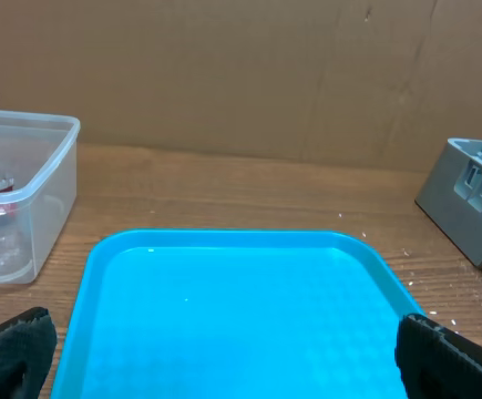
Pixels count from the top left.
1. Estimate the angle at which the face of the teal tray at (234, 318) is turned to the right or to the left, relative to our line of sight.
10° to the right.
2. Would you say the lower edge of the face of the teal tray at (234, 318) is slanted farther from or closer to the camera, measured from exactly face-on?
Closer to the camera.
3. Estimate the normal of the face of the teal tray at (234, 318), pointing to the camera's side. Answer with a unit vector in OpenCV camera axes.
(0.14, -0.85, -0.50)
